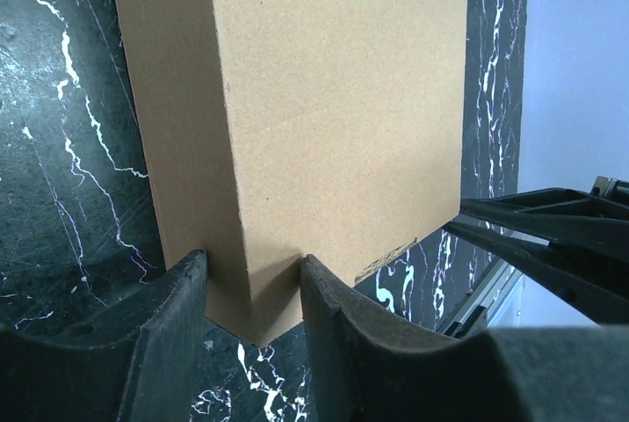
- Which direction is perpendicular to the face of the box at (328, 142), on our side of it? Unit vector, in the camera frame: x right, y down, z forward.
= [0.75, 0.13, -0.64]
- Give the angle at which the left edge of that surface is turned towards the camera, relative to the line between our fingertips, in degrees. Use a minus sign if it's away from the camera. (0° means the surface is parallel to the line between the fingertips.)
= 41
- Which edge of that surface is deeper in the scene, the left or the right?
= the right edge
